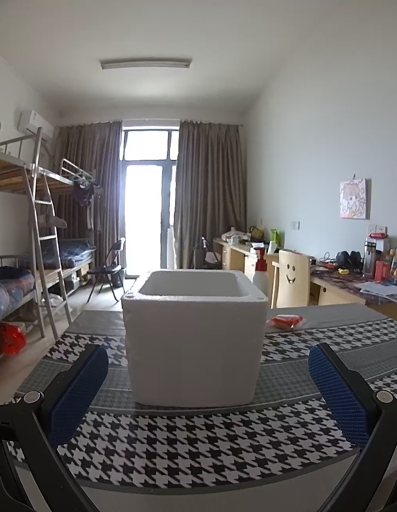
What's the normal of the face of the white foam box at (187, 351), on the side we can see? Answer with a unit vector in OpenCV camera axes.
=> [0.04, 0.14, -0.99]
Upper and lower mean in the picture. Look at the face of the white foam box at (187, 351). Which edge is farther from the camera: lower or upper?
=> Lower
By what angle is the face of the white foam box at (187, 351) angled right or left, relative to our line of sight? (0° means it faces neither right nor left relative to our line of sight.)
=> 0°
